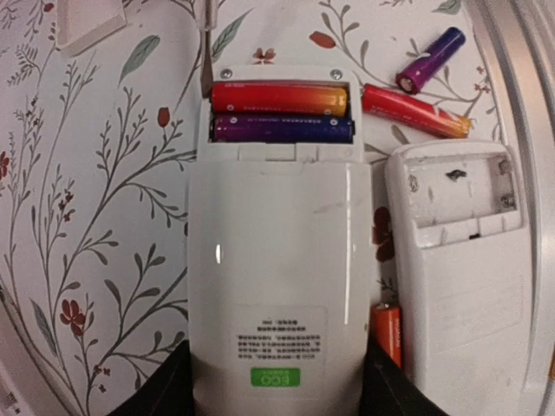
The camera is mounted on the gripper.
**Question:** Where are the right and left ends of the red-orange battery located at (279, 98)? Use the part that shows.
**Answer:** (347, 102) and (212, 98)

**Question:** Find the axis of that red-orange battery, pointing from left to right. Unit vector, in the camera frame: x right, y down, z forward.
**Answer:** (1.00, 0.03, 0.01)

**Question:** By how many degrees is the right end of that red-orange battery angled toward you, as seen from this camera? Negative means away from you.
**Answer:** -1

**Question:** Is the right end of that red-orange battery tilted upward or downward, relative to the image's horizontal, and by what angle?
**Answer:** down by 2 deg

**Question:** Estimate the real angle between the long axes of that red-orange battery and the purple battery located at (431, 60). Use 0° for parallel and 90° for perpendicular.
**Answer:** 45 deg

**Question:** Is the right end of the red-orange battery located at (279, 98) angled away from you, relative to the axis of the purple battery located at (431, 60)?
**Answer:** no

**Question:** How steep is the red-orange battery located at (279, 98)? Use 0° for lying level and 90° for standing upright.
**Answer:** 2 deg

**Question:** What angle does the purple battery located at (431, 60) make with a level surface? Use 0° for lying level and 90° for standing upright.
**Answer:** 0 deg

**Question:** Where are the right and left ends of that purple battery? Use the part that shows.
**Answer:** (461, 31) and (401, 89)

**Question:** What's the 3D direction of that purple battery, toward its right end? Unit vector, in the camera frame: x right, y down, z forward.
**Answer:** (0.73, -0.69, 0.04)

